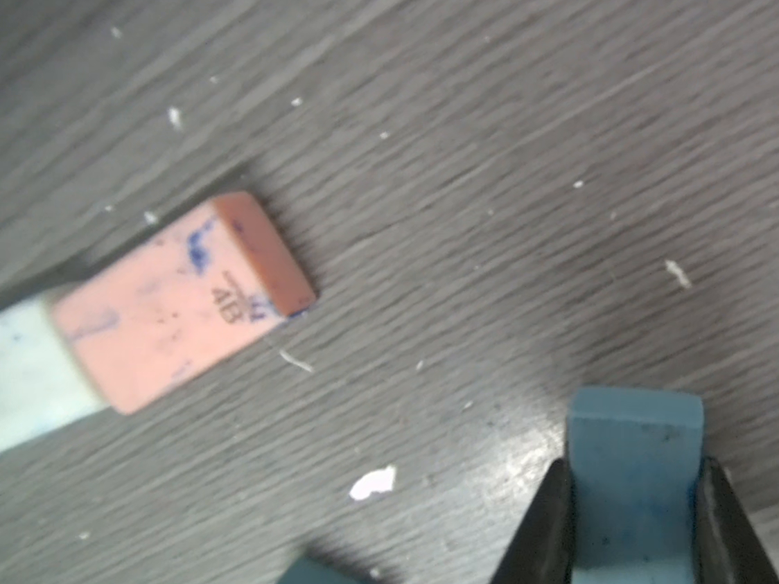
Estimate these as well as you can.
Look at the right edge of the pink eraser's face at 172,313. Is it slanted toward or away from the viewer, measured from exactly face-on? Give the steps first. Normal (right, down, forward): (-0.55, 0.31, -0.77)
Result: toward
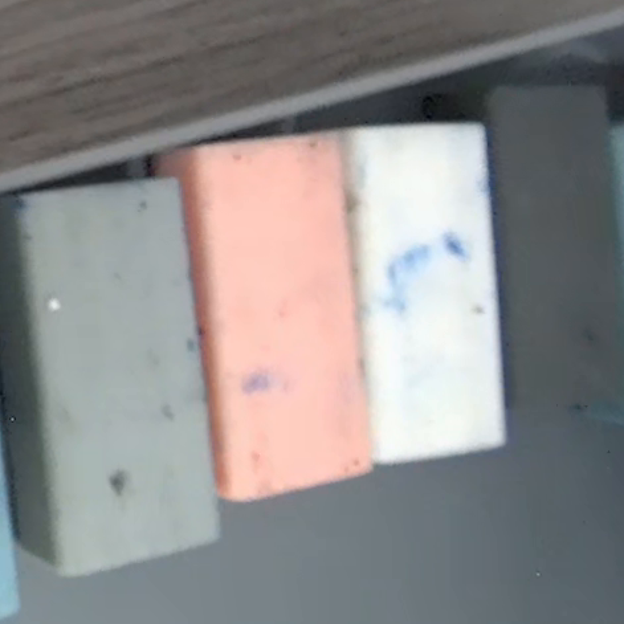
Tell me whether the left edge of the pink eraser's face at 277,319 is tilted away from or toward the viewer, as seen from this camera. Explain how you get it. Normal (right, down, forward): (0.77, 0.10, -0.63)
Result: toward
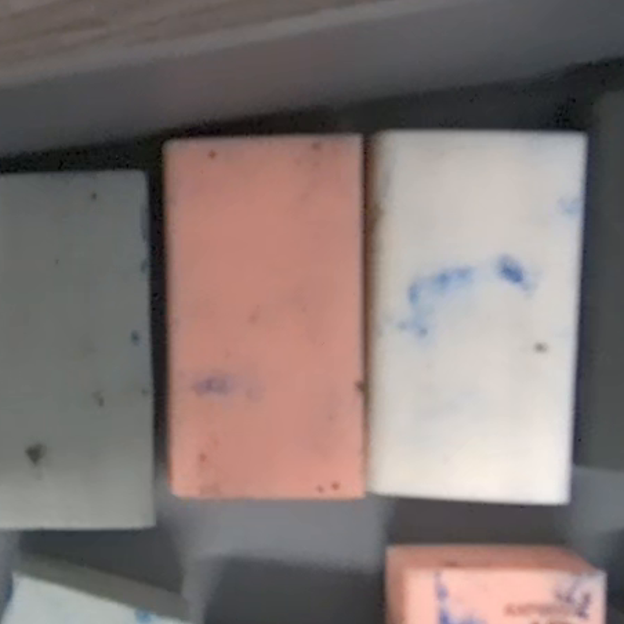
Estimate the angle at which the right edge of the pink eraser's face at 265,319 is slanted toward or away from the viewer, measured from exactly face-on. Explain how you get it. Normal (right, down, forward): (0.23, 0.12, -0.97)
Result: away by 11°
